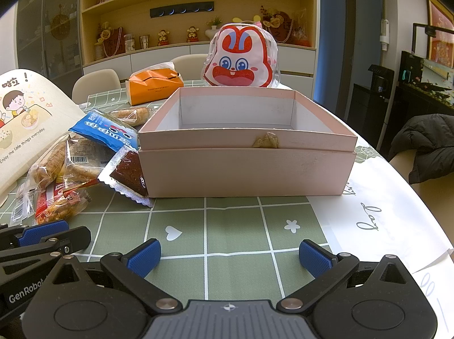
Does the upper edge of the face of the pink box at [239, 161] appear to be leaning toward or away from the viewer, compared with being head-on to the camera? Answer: toward the viewer
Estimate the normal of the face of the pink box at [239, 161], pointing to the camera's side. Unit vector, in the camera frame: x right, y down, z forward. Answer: [-0.02, 0.48, -0.88]
